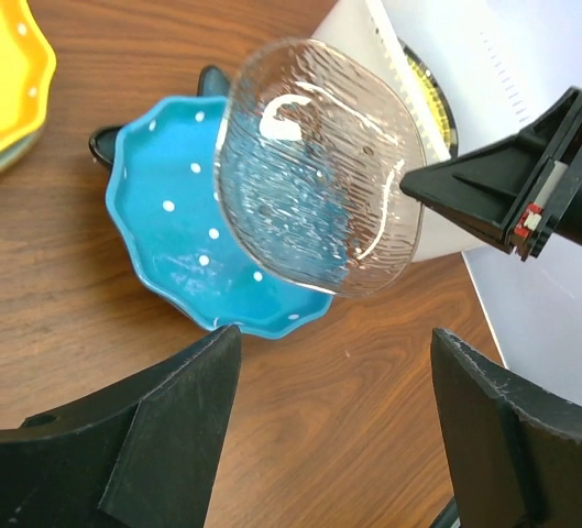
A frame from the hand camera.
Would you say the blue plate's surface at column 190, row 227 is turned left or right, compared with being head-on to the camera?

right

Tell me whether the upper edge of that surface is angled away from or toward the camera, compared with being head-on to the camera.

away

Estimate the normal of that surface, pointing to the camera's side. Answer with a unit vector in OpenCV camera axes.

x=0.57, y=-0.31, z=-0.76

